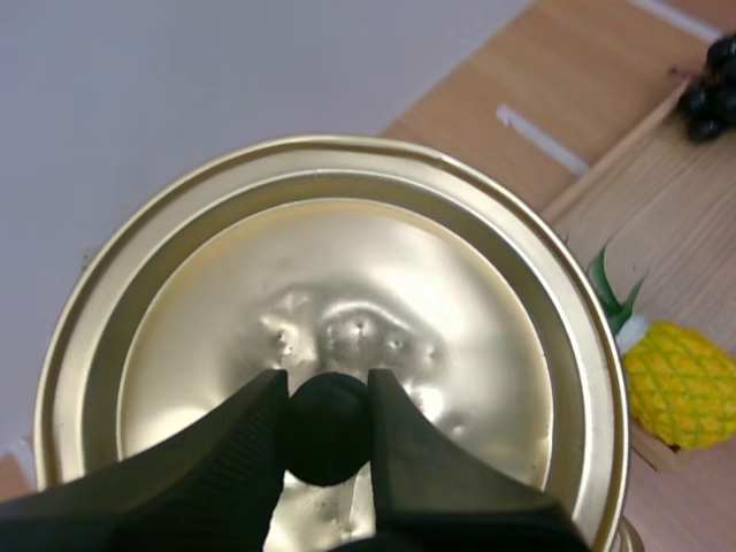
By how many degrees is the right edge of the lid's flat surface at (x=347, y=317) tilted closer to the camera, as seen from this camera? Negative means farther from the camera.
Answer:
5
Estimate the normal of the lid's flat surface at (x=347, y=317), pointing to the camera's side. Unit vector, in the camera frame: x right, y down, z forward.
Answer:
x=-0.04, y=-0.11, z=-0.99
